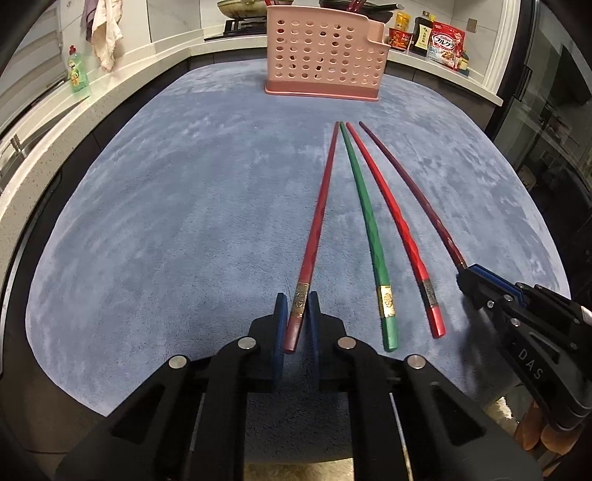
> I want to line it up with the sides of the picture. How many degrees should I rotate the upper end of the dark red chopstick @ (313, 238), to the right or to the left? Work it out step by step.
Ends: upper (337, 122); lower (287, 353)
Result: Turn it left by 12°.
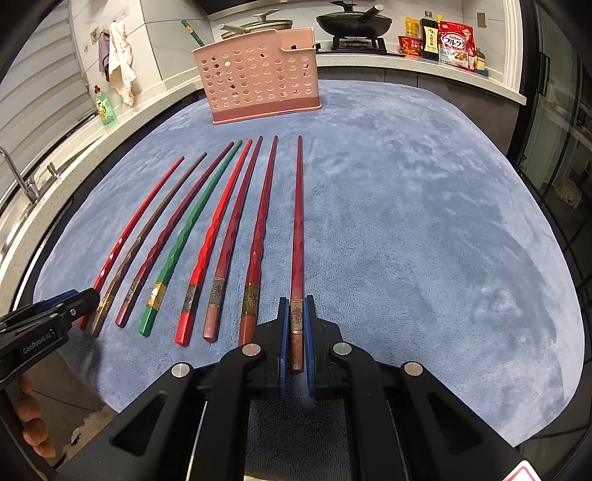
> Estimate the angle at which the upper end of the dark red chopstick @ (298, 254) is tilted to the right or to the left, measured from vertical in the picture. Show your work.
Ends: upper (300, 135); lower (296, 373)
Result: Right by 1°.
